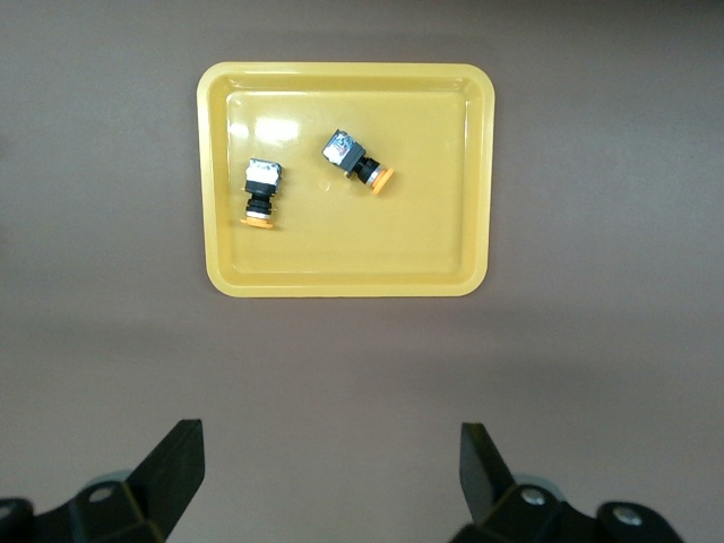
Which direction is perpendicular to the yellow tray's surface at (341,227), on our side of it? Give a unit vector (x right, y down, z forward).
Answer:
[0.02, 0.16, -0.99]
